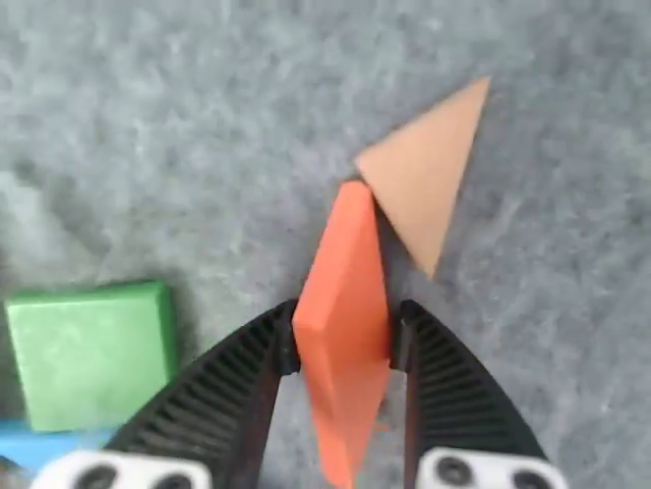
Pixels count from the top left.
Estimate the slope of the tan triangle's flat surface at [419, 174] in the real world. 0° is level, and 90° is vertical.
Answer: 2°
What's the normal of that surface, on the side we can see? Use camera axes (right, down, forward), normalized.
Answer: (0.01, 0.27, -0.96)
